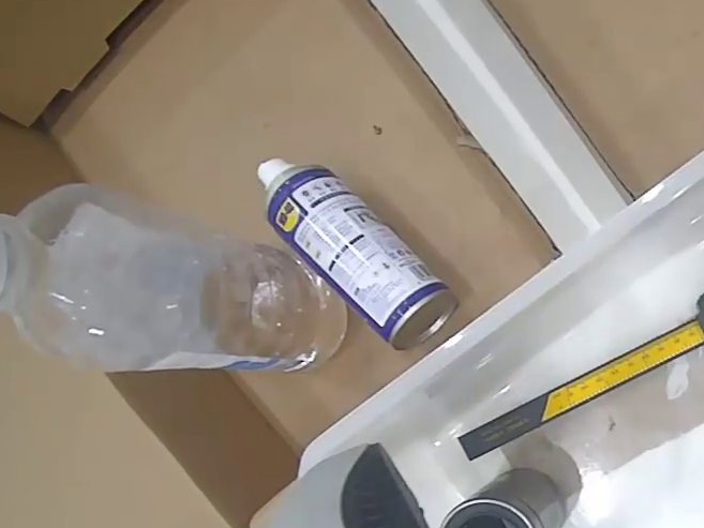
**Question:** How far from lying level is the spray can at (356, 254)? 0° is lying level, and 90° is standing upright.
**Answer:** 0°

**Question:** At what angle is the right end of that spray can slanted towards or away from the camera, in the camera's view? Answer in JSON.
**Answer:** {"direction": "towards", "degrees": 29}

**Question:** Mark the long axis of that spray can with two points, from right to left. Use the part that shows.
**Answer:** (434, 332) and (263, 161)

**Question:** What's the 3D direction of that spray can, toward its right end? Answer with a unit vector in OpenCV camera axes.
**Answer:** [0.61, 0.65, -0.46]

